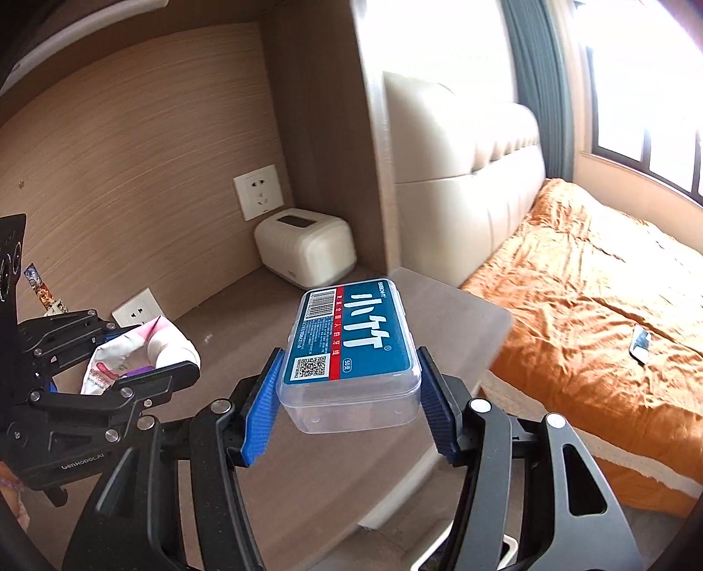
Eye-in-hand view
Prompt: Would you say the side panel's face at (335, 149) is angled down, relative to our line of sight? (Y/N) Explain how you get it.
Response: Normal (right, down, forward): x=-0.70, y=0.49, z=-0.52
Result: Y

